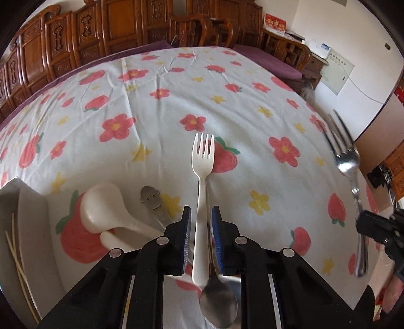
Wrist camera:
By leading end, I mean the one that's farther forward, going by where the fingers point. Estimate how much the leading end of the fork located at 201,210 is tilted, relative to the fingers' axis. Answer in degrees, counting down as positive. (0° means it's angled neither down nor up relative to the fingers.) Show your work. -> Ends: upper 203,133; lower 200,287
Axis, lower to upper (right, down, forward): [0.02, -0.78, 0.62]
Fingers: [-0.01, -0.22, 0.98]
Result: -39
